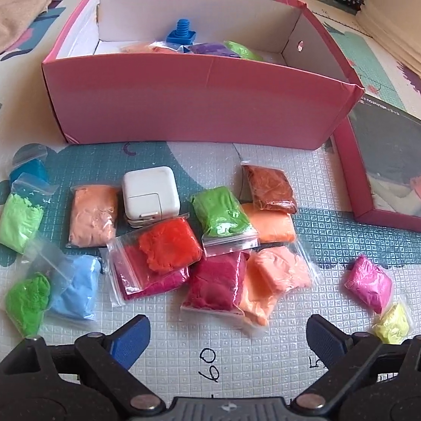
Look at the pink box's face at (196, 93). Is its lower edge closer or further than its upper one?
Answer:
Further
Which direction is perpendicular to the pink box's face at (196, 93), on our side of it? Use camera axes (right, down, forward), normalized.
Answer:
x=0.09, y=0.91, z=-0.40
